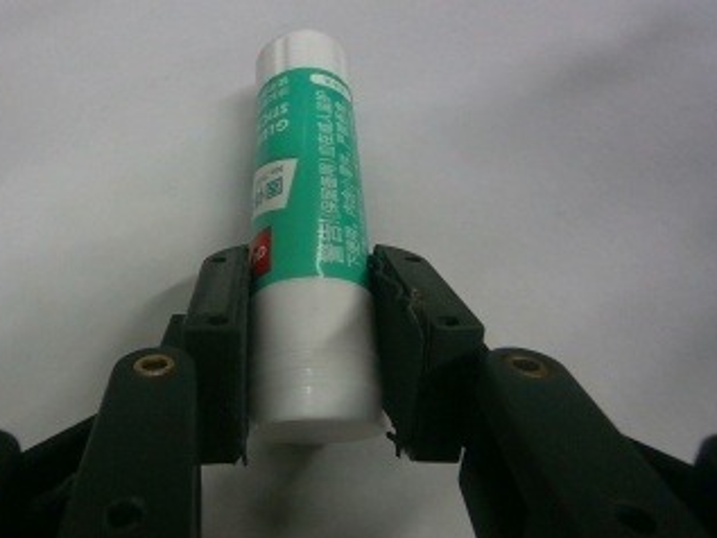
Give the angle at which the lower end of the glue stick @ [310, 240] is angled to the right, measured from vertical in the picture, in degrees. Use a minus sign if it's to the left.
4
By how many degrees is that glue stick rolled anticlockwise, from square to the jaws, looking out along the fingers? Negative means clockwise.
1
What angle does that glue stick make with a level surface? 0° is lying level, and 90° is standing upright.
1 degree.
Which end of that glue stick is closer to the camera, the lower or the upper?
The lower end.
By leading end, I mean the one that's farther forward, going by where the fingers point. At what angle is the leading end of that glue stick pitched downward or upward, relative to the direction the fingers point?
Upward by 47 degrees.
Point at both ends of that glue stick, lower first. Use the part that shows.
[323, 442] and [296, 31]
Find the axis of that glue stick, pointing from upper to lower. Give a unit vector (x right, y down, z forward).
x=0.10, y=0.90, z=-0.42
